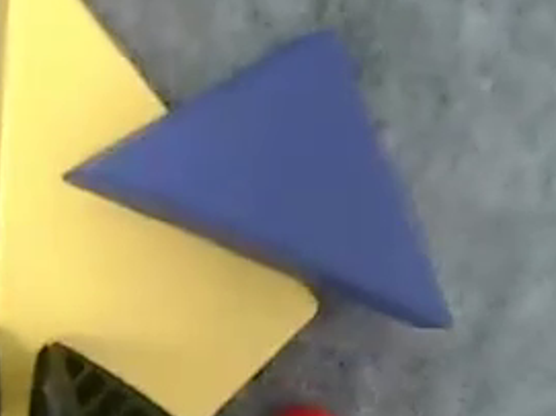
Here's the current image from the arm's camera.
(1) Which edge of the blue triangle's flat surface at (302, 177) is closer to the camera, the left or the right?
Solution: Left
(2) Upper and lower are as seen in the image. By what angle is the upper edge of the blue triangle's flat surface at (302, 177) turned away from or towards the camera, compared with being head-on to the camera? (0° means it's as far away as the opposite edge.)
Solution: Away by 6 degrees
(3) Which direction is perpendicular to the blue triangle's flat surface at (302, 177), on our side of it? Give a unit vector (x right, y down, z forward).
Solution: [0.56, -0.06, -0.83]
